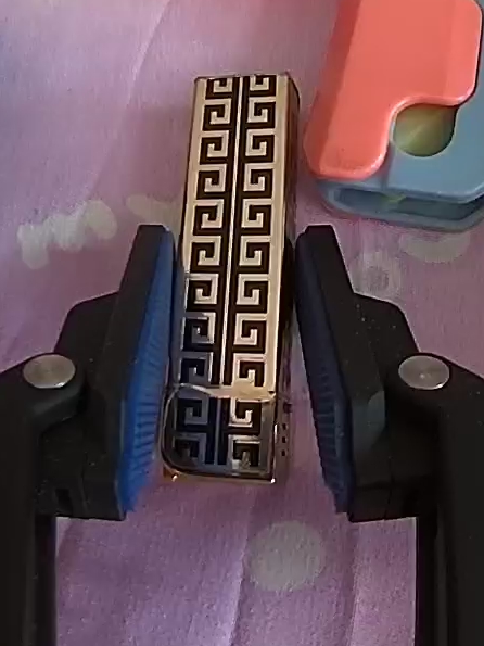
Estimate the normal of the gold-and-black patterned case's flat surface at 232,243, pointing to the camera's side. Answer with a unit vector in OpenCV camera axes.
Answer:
x=-0.19, y=-0.28, z=-0.94
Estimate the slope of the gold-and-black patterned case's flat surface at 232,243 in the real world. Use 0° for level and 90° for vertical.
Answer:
4°
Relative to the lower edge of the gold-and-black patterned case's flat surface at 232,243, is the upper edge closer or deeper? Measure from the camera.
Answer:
deeper
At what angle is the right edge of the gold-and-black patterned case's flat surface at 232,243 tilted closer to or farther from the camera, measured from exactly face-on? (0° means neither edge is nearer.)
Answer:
12° closer to the camera
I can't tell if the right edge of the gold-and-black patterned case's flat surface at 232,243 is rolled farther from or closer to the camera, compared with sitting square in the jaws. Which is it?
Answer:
closer to the camera
